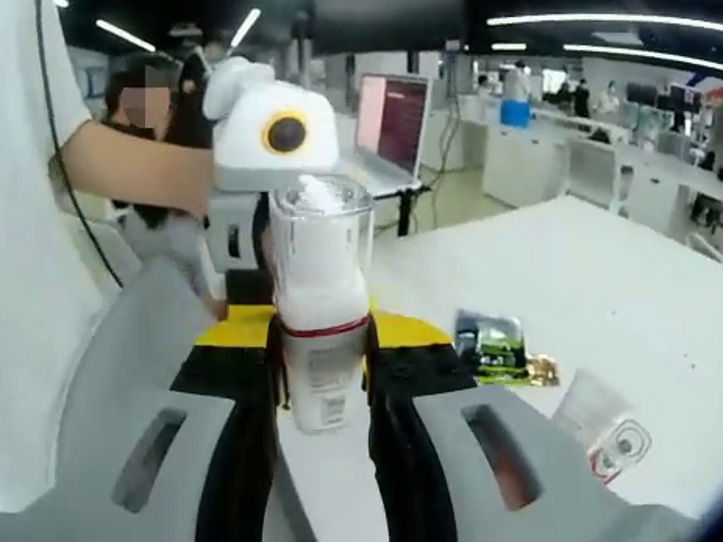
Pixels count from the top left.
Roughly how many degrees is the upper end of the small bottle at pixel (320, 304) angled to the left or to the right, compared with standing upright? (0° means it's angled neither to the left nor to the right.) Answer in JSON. {"direction": "left", "degrees": 1}
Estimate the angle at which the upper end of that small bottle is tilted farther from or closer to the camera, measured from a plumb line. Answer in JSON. {"direction": "farther", "degrees": 7}
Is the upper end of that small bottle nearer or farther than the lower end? nearer
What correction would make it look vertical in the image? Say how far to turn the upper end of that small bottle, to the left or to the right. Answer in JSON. {"turn": "right", "degrees": 2}
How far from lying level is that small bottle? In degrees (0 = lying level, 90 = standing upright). 83 deg
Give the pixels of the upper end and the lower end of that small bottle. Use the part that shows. (317, 175) and (324, 431)
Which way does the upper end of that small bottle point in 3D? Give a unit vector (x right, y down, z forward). (0.02, -0.90, -0.44)
